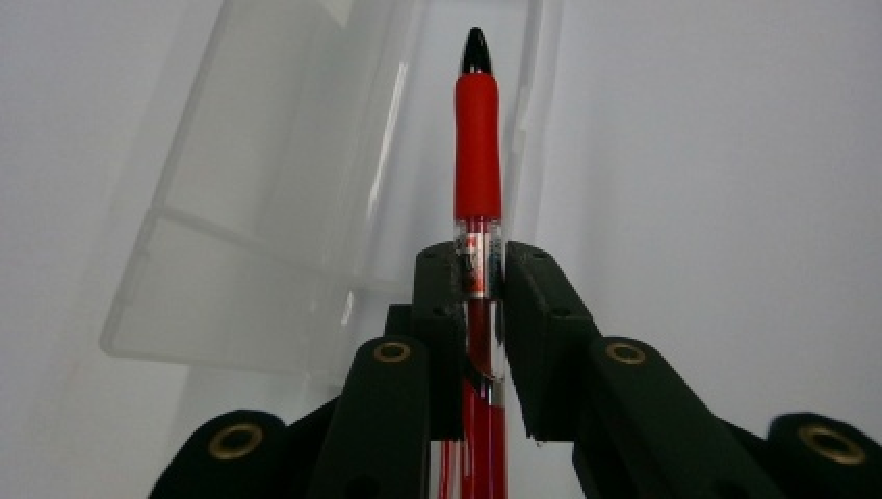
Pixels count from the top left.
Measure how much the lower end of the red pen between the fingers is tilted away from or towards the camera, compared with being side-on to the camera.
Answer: 11° towards
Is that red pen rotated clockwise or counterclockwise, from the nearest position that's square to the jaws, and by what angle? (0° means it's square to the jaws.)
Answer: 2° counterclockwise
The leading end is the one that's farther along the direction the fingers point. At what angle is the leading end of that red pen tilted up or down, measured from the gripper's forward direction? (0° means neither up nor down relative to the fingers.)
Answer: 62° up
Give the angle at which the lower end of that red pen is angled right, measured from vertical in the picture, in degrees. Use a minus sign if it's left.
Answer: 2
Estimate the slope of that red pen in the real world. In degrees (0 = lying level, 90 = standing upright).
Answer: 6°
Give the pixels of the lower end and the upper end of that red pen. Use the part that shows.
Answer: (490, 498) and (471, 28)
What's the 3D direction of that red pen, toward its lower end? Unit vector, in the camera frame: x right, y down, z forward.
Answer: (0.02, 0.98, -0.18)
